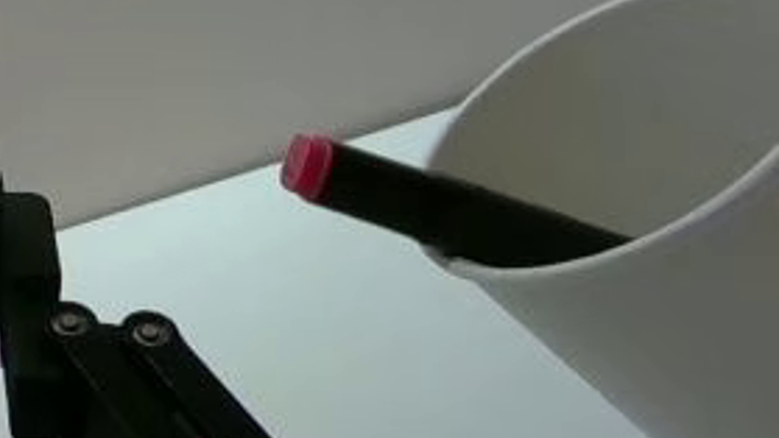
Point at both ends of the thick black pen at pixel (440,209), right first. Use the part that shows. (618,260) and (283,164)
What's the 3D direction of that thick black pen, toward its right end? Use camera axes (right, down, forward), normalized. x=0.90, y=0.24, z=0.37
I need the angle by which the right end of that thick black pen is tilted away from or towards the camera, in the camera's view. 24 deg away
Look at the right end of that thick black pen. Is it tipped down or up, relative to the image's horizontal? down
